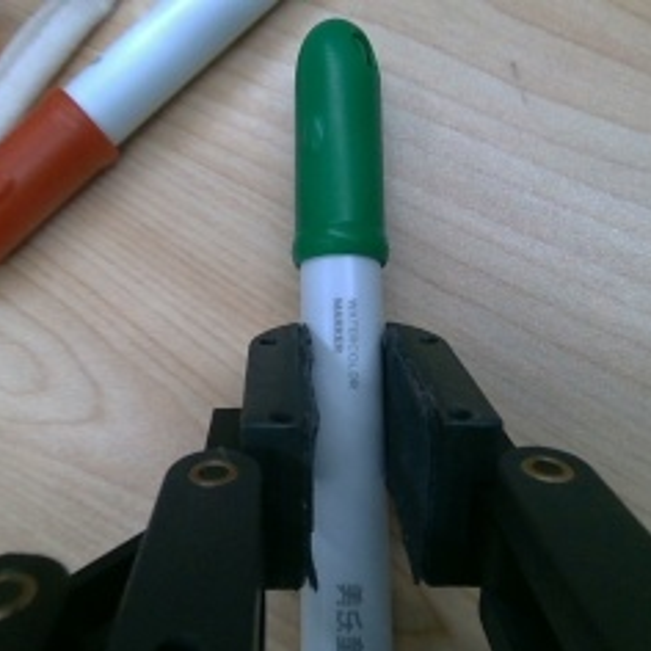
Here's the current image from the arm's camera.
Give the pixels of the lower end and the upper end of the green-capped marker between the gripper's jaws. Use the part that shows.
<339, 265> and <339, 19>

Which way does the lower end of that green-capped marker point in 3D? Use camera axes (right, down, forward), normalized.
[-0.01, 0.98, -0.20]

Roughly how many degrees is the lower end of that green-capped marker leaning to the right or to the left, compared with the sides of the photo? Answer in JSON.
{"direction": "none", "degrees": 0}

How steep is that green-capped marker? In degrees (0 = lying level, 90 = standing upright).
1°

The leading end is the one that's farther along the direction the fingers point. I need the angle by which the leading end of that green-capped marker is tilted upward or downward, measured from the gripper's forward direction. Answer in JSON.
{"direction": "up", "degrees": 62}

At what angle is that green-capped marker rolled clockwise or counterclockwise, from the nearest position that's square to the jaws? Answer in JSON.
{"direction": "CW", "degrees": 1}

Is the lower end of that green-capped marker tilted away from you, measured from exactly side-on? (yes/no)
no

